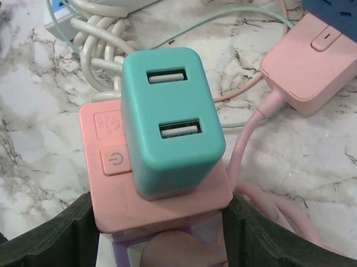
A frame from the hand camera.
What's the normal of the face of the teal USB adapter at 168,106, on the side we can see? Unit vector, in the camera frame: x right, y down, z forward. x=0.17, y=-0.36, z=-0.92
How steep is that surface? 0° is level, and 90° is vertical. 36 degrees.
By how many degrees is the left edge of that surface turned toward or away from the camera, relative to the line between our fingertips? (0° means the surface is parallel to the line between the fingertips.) 10 degrees toward the camera.
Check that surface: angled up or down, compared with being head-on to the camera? Up.
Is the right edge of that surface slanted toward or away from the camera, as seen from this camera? Away from the camera.
